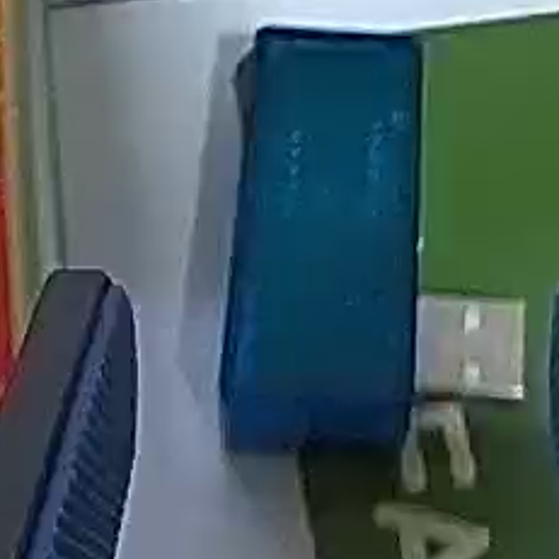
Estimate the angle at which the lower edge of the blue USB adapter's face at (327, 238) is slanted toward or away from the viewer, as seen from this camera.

Toward the viewer by 28°

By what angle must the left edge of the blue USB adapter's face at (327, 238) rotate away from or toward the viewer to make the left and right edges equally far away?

Turn it away from the viewer by 4°

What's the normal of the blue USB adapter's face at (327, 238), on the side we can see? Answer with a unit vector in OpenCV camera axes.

[0.04, -0.45, -0.89]

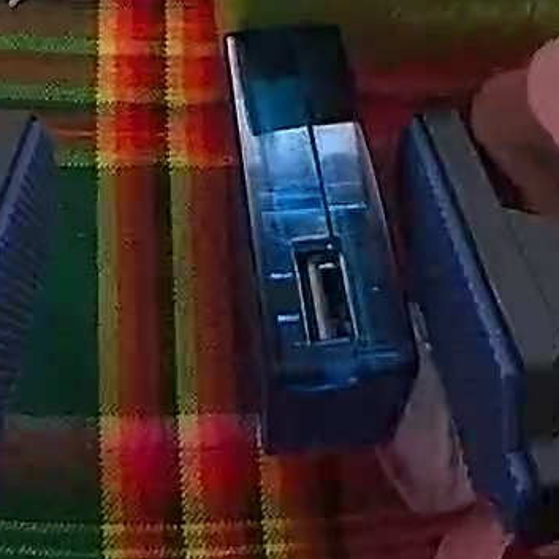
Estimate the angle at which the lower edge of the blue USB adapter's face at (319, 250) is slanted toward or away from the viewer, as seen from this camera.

Toward the viewer by 29°

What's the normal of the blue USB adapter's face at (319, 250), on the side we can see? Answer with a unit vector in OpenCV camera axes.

[0.05, -0.46, -0.89]

